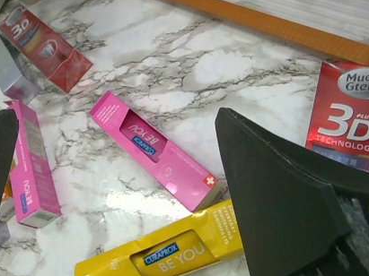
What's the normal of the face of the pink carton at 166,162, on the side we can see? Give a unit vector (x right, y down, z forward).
(-0.36, -0.33, -0.87)
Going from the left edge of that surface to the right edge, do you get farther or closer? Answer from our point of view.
Closer
